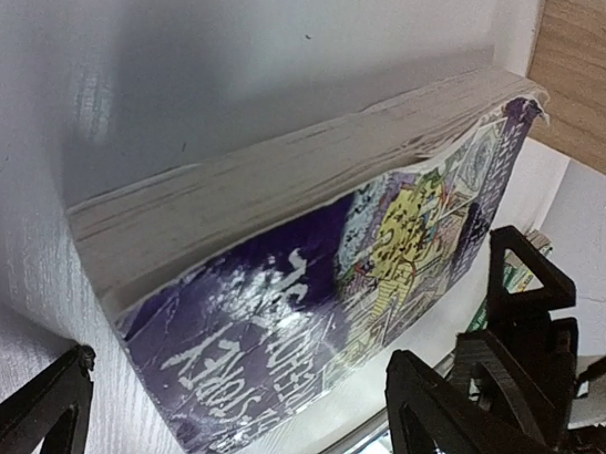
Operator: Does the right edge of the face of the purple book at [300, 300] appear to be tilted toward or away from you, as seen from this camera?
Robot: Away.
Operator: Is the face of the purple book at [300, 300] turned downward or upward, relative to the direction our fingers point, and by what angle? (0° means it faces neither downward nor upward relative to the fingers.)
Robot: 8 deg down.
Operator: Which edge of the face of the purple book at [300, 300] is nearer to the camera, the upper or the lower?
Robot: Upper.
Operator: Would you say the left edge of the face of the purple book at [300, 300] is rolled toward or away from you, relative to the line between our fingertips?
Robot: Toward.
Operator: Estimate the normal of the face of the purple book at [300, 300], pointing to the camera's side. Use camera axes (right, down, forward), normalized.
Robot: [0.65, 0.53, -0.54]
